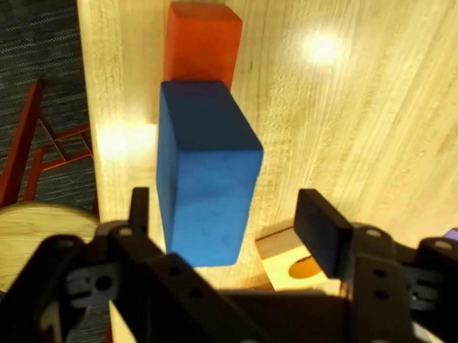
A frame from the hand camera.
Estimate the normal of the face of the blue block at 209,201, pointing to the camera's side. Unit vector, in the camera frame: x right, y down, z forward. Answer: x=0.23, y=0.59, z=-0.77
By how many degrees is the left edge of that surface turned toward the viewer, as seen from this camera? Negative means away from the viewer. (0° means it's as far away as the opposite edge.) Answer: 14
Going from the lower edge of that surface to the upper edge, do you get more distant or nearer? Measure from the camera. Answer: Nearer
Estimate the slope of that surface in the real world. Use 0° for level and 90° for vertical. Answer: 2°
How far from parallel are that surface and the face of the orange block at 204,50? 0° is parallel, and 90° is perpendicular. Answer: 0°
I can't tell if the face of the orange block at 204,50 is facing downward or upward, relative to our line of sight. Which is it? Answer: Downward
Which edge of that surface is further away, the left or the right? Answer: The right edge
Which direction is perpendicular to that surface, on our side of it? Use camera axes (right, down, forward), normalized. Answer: x=0.23, y=0.59, z=-0.78
